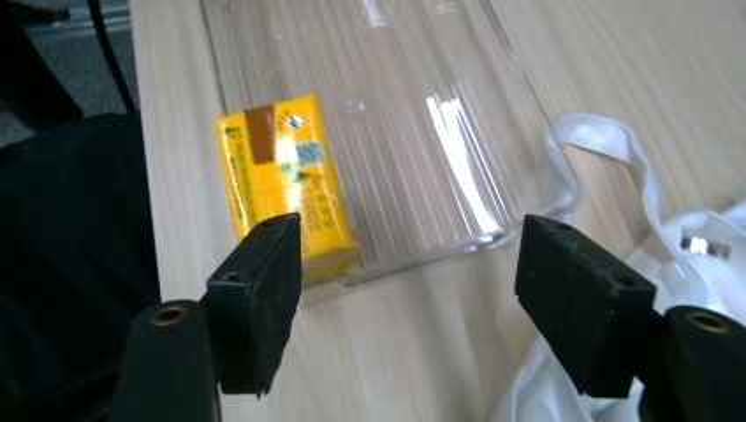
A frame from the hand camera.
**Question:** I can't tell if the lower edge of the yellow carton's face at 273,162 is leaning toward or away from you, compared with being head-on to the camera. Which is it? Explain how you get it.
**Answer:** Normal (right, down, forward): [-0.04, -0.26, -0.96]
Result: Toward

